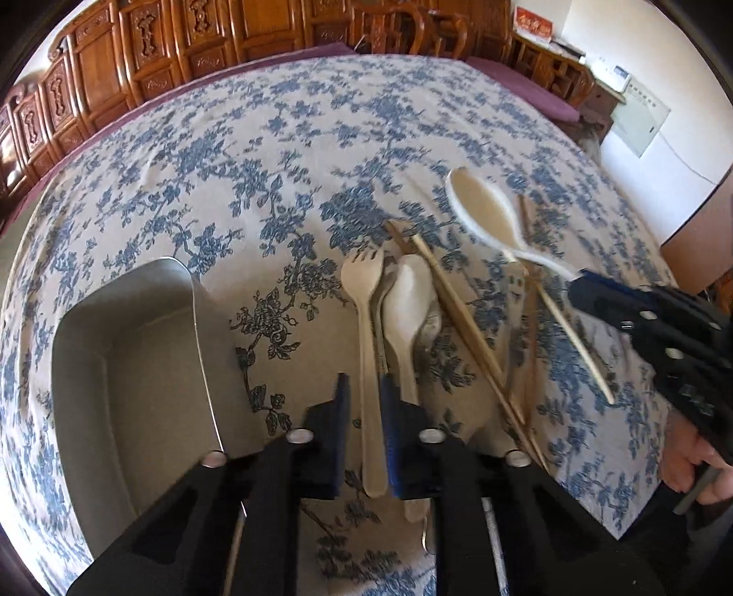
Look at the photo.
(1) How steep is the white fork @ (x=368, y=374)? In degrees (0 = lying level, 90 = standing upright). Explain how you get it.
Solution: Ends: upper (x=358, y=250); lower (x=377, y=497)
Axis, lower to upper (right, down, forward): x=-0.08, y=-0.93, z=0.36
Up: x=0.06, y=-0.45, z=-0.89
Result: 5°
